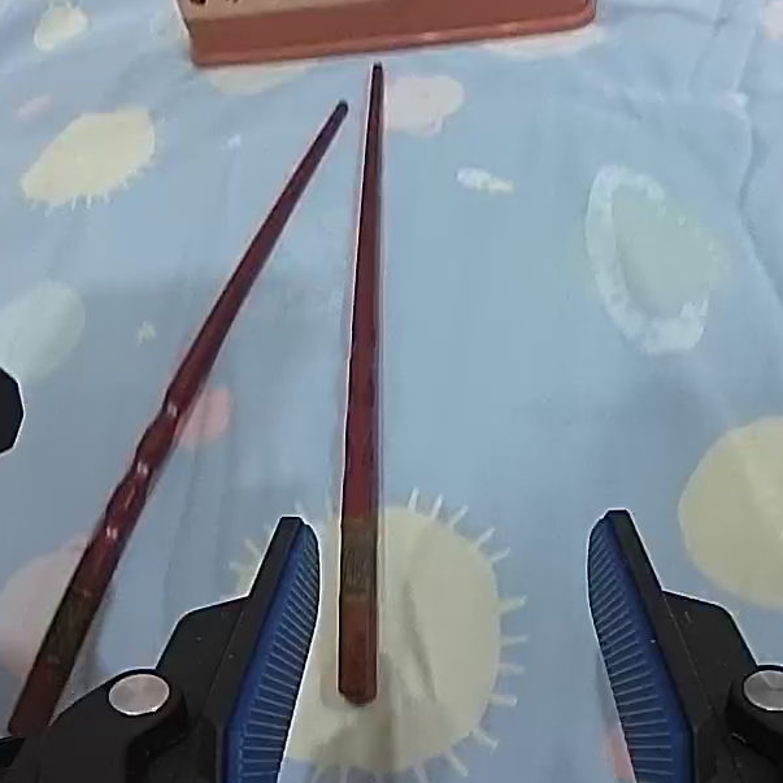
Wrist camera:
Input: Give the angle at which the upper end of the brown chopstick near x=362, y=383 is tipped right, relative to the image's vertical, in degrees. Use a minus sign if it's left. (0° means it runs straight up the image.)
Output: 2
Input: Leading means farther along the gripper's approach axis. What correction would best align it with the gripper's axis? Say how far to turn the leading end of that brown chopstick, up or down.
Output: Turn it 33° down.
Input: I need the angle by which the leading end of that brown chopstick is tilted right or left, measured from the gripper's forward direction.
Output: 3° left.
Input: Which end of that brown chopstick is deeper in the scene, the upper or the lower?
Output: Upper.
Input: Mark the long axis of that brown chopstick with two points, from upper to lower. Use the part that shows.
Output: x=378, y=62 and x=357, y=704
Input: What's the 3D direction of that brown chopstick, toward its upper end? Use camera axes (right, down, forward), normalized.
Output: x=0.00, y=-0.78, z=0.62
